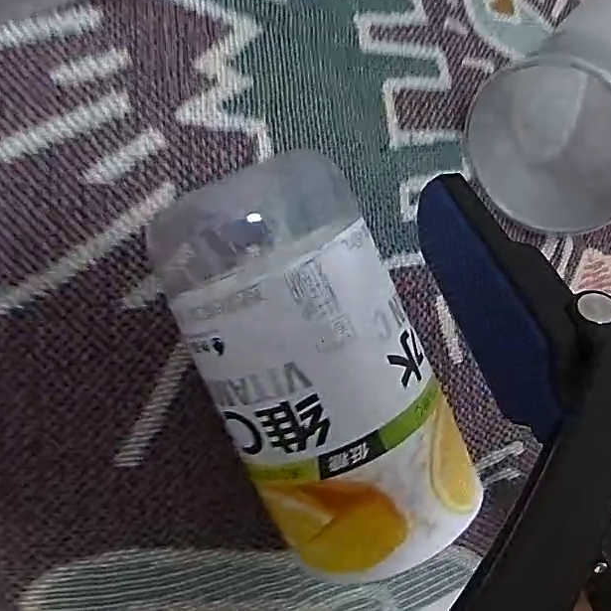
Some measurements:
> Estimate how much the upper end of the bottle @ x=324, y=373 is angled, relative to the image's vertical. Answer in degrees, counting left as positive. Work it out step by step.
Ends: upper x=233, y=173; lower x=415, y=566
Result: 25
